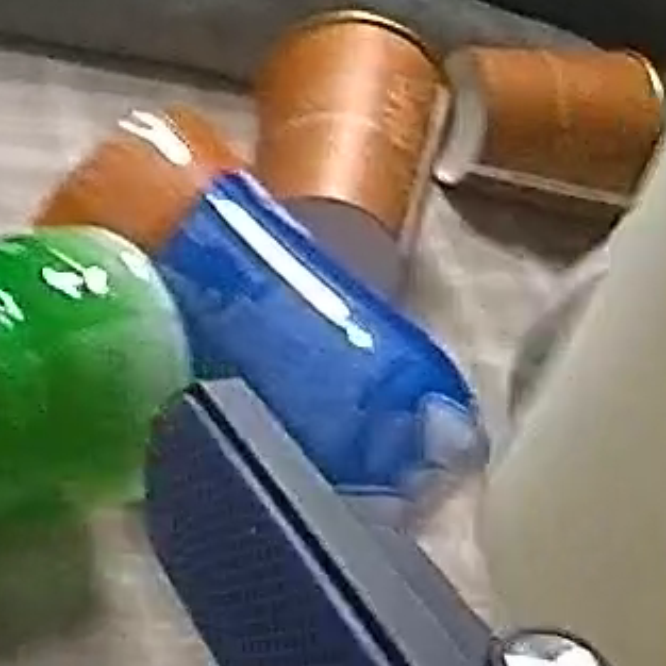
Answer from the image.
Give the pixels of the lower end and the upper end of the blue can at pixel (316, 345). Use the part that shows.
(444, 478) and (185, 213)

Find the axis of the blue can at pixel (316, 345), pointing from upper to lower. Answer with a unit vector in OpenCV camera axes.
[0.69, 0.66, -0.29]

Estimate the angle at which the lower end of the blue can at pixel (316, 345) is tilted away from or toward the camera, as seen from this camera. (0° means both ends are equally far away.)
17° toward

